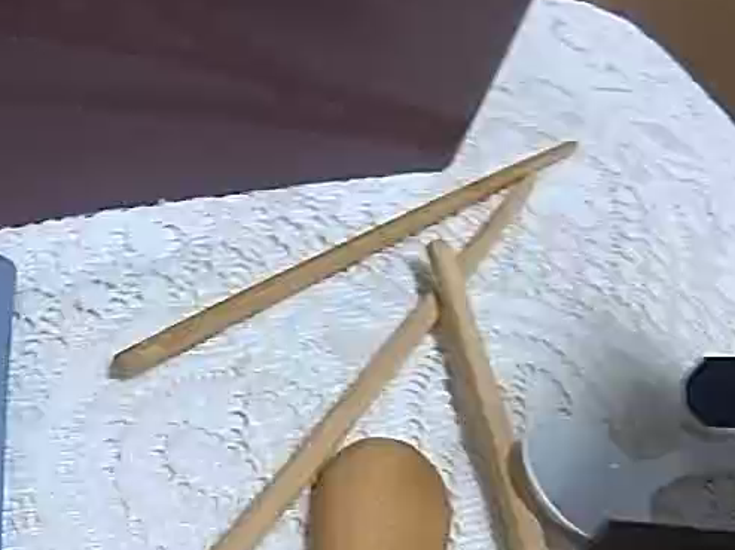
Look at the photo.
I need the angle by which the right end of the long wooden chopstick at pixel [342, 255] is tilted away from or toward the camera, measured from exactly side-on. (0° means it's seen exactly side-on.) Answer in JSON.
{"direction": "away", "degrees": 47}
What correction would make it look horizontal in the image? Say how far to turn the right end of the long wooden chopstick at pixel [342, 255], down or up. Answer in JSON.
{"turn": "down", "degrees": 26}
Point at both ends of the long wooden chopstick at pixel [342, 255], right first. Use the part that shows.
[575, 143] and [110, 372]
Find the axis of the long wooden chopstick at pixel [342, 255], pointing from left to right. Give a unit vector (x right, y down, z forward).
[0.64, -0.34, 0.69]
